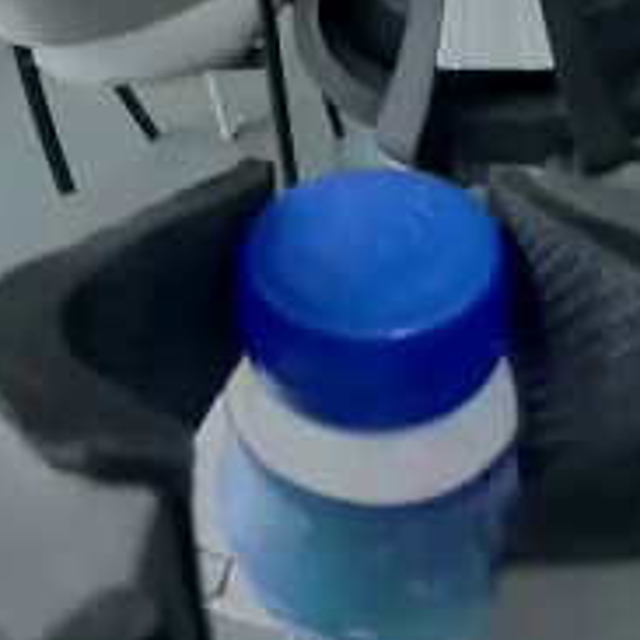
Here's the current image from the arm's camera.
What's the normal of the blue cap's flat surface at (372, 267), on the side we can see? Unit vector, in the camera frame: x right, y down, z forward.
x=-0.13, y=-0.33, z=-0.93
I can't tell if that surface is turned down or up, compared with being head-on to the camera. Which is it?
Up.
